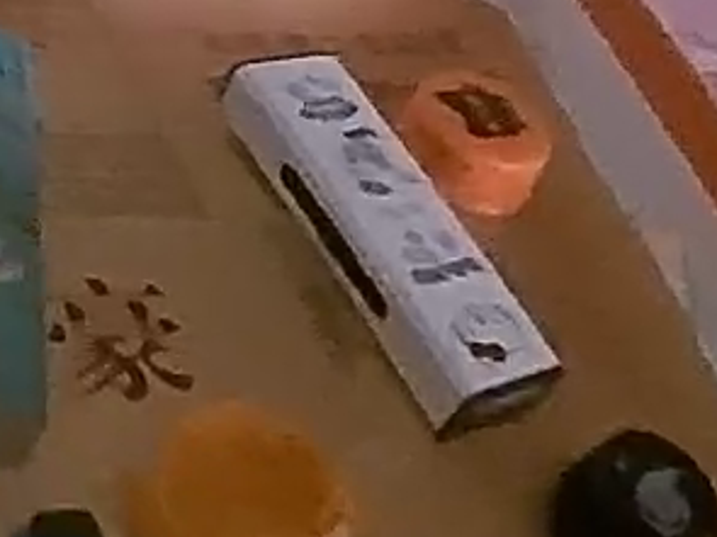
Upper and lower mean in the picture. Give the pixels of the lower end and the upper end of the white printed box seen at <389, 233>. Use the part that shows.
<513, 421> and <257, 49>
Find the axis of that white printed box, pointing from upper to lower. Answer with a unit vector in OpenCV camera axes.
(0.52, 0.75, -0.40)
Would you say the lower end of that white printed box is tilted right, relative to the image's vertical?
yes
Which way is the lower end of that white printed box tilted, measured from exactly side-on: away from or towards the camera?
towards the camera
